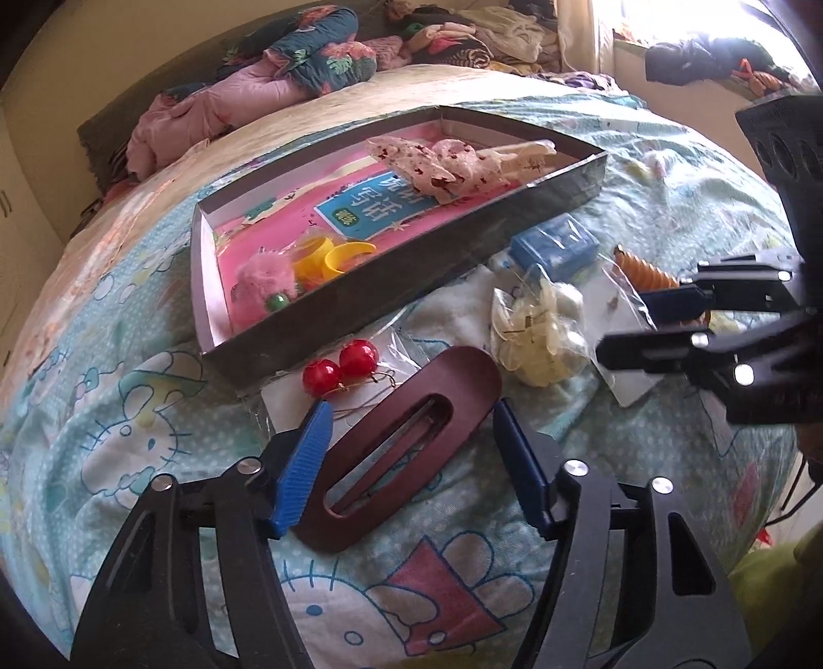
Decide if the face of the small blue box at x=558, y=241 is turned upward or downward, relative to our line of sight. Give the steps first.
Normal (right, down, forward): [-0.14, -0.50, -0.86]
Result: Up
